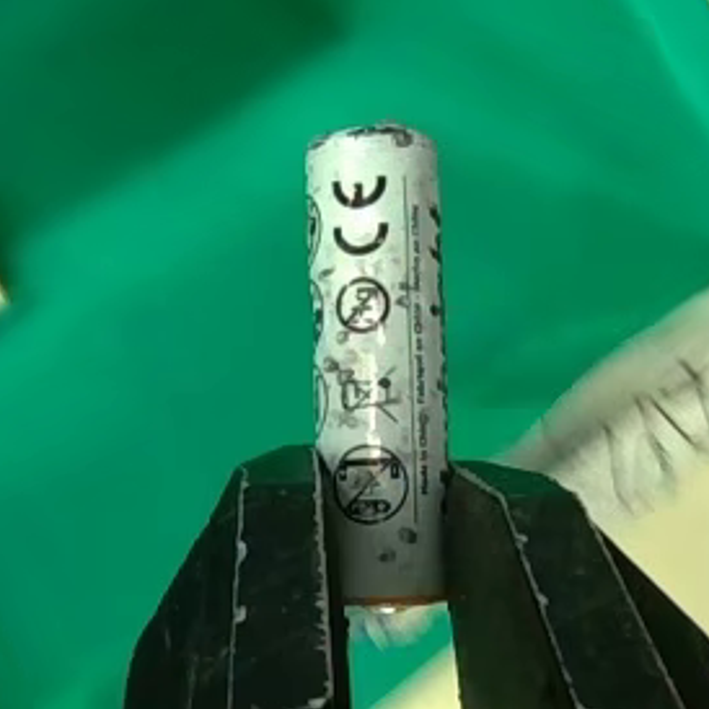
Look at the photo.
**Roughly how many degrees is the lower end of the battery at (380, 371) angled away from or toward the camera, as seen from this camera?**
6 degrees toward the camera

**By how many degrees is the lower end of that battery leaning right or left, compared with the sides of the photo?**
3 degrees right

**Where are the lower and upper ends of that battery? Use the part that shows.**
(392, 607) and (368, 126)

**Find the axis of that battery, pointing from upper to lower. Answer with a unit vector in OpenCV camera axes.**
x=0.05, y=0.99, z=-0.12

